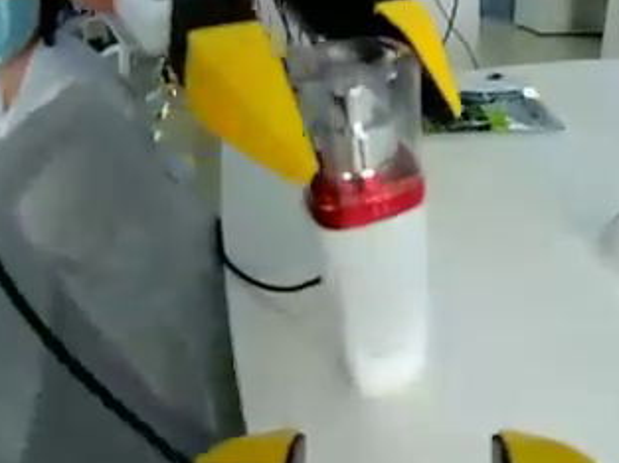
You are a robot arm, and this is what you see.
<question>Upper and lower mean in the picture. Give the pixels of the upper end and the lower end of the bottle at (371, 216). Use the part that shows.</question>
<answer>(358, 39) and (387, 394)</answer>
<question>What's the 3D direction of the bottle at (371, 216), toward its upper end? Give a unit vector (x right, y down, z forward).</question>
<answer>[-0.16, -0.79, -0.60]</answer>
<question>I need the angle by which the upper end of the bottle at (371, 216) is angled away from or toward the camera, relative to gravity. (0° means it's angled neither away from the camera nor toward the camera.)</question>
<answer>Away by 3°.</answer>
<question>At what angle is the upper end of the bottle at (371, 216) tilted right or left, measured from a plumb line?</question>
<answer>Right by 2°.</answer>
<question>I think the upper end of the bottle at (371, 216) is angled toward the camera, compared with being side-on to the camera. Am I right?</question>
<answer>Yes.</answer>
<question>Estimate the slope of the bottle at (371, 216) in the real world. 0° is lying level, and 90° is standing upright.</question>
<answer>86°.</answer>
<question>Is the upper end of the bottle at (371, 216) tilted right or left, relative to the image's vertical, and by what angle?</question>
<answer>Left by 5°.</answer>
